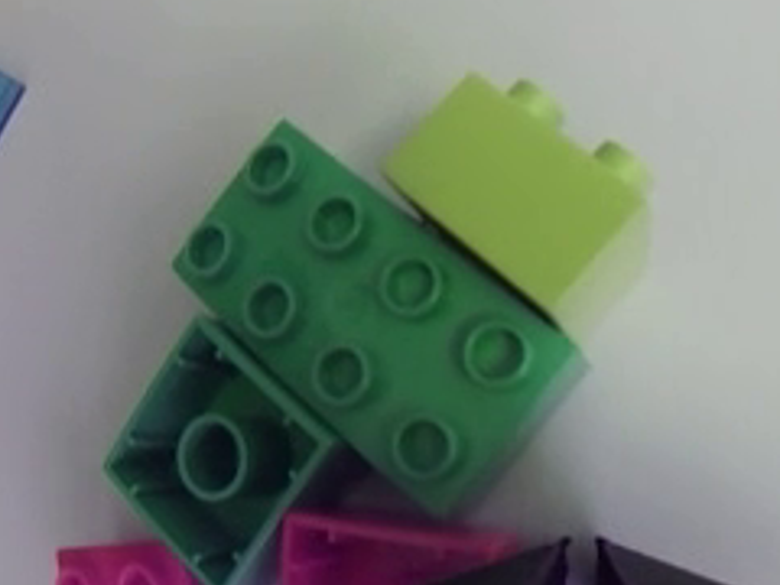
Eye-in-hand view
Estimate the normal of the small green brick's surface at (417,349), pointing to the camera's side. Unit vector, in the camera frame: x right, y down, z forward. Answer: [-0.33, -0.23, -0.91]
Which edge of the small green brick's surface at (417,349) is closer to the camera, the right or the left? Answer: The right edge
